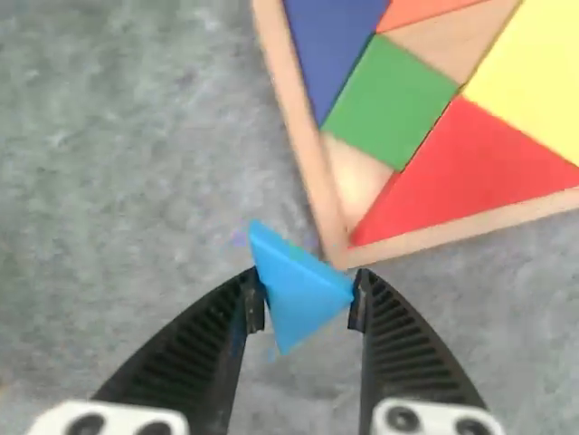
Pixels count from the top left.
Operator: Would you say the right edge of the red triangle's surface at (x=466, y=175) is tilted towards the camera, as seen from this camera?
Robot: No.
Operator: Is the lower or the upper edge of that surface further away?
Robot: The lower edge.
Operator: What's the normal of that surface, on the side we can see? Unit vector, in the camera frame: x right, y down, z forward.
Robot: x=0.08, y=0.43, z=-0.90
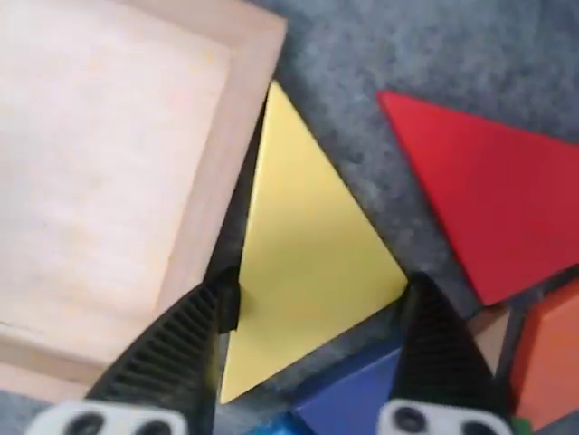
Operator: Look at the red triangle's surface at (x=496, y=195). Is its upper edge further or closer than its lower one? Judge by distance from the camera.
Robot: Closer.
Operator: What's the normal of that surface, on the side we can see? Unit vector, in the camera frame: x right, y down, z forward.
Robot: x=-0.03, y=0.31, z=-0.95
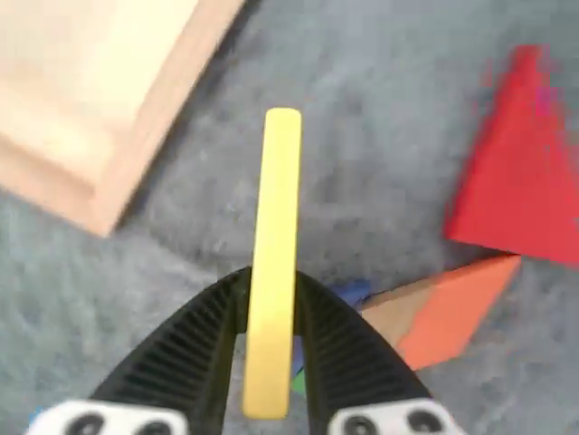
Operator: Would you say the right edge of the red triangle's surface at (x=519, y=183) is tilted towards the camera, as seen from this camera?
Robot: No.
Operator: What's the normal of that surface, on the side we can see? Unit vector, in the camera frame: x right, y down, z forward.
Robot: x=0.12, y=0.30, z=-0.95
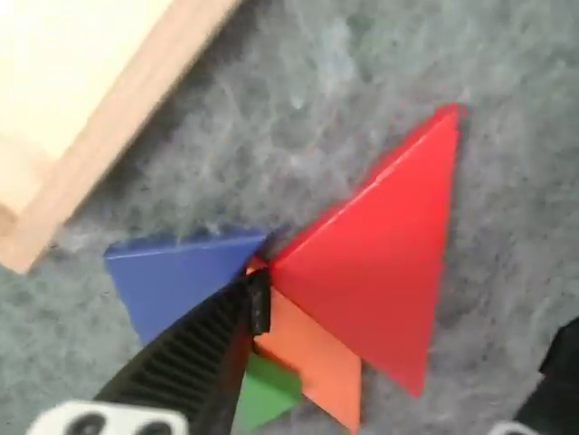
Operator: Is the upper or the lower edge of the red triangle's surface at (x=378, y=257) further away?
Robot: The lower edge.
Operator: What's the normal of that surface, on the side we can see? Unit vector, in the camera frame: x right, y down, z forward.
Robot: x=-0.04, y=0.43, z=-0.90
